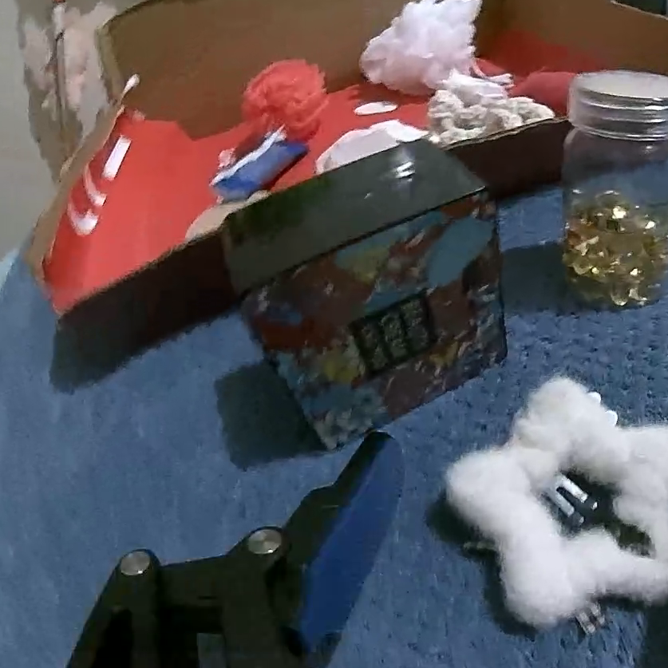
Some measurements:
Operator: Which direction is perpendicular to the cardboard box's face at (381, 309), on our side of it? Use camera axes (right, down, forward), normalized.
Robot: (0.30, 0.59, -0.75)
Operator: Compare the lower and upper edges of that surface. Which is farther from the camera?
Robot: Lower
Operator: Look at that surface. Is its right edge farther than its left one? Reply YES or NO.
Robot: YES
